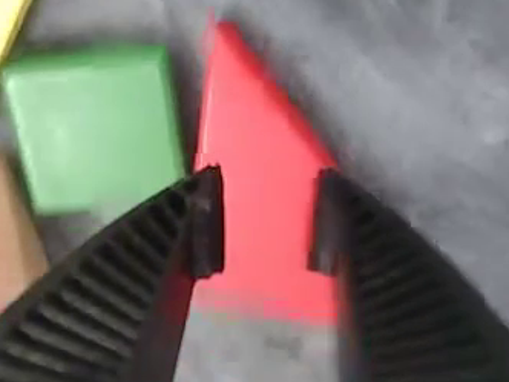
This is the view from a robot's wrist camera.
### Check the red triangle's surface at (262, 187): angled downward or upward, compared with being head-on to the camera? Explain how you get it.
Normal (right, down, forward): [-0.06, 0.52, -0.85]
Result: Down.

